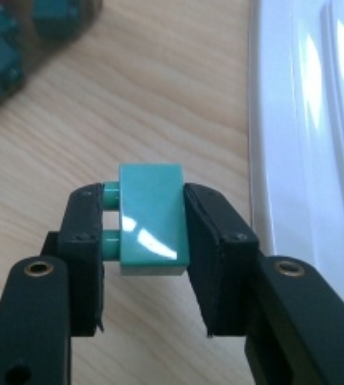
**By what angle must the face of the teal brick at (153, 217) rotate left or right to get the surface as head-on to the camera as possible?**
turn it left by 7 degrees

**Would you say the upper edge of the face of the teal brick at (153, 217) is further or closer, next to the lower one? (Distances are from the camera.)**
further

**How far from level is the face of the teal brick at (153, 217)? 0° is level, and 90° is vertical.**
6 degrees

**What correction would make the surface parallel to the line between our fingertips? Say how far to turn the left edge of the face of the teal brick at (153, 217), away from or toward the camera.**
0 degrees

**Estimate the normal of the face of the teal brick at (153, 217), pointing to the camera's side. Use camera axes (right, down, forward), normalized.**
x=0.16, y=-0.47, z=-0.87

